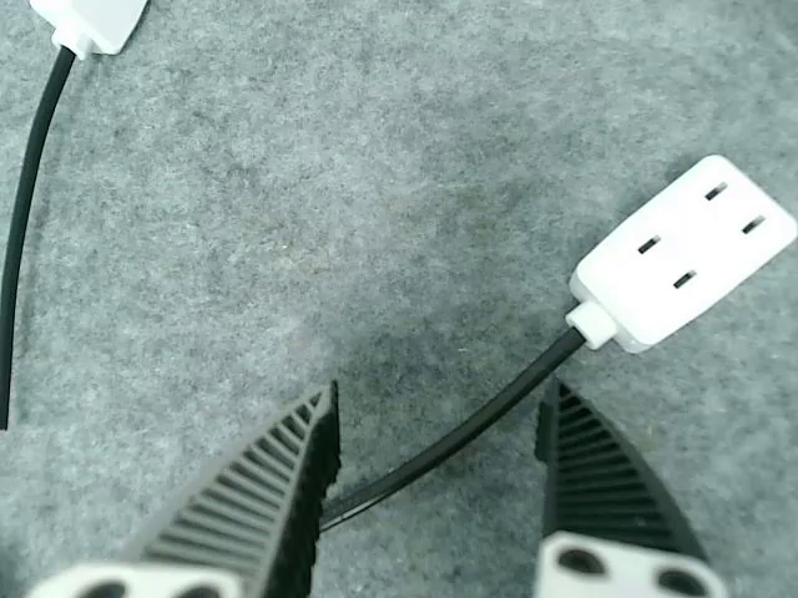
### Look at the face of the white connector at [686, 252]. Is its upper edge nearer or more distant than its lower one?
more distant

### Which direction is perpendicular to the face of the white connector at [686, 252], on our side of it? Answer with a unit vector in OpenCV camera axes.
x=-0.20, y=-0.25, z=-0.95

